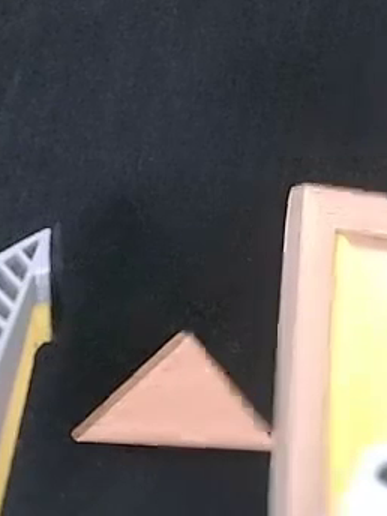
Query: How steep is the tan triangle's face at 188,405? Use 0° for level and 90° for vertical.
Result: 2 degrees
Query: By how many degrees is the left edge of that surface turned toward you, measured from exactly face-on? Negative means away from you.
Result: 21
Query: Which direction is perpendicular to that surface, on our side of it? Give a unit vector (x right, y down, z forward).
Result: [0.37, 0.03, -0.93]
